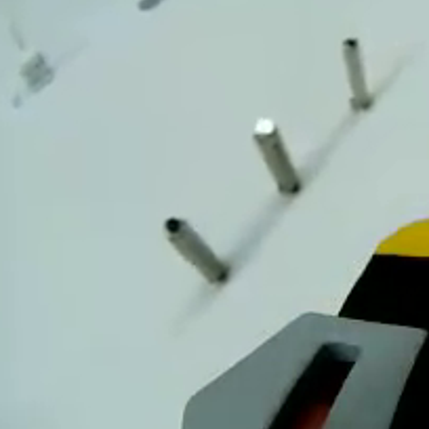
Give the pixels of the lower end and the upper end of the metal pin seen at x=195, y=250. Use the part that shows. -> x=224, y=279 and x=167, y=219
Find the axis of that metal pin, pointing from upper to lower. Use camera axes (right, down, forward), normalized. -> x=0.41, y=0.53, z=0.75
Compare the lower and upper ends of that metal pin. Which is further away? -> lower
